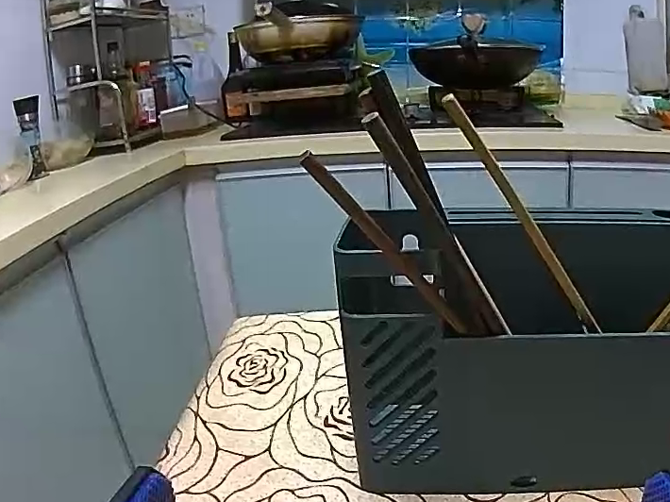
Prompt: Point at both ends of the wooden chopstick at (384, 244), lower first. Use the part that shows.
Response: (465, 335) and (303, 155)

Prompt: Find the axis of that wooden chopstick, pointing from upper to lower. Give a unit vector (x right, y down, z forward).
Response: x=0.63, y=0.64, z=0.43

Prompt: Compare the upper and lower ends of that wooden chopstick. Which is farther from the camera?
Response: The lower end.

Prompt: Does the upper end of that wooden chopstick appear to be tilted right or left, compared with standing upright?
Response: Left.

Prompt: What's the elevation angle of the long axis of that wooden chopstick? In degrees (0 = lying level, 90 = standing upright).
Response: 54°.

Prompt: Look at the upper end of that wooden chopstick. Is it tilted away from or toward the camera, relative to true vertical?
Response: Toward the camera.

